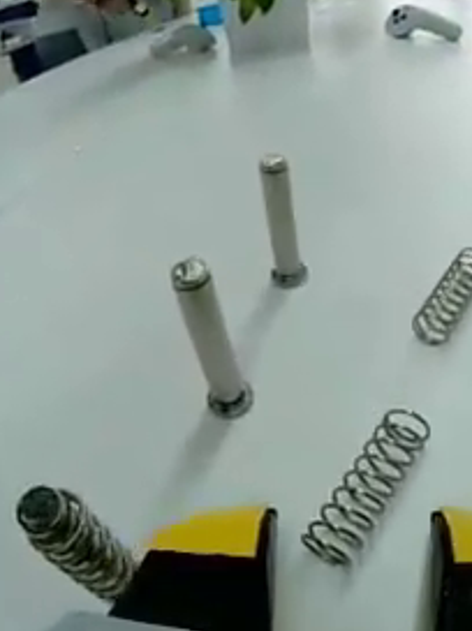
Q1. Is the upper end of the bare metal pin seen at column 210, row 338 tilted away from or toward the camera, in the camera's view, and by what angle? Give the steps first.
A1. Ends: upper column 186, row 259; lower column 237, row 416
Axis, lower to upper (right, down, forward): (-0.19, -0.74, -0.64)
Result: 43° toward the camera.

